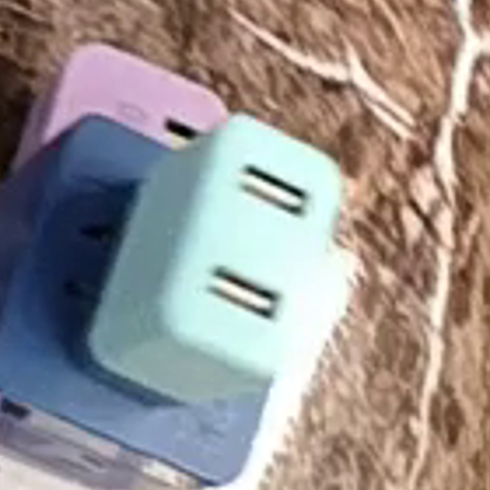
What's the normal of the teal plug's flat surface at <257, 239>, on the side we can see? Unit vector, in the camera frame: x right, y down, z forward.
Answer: (0.42, -0.23, -0.88)
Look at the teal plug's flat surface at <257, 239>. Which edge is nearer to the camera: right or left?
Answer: Left.
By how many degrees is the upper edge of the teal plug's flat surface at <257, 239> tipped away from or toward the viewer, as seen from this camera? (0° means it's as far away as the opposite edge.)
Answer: 15 degrees away.
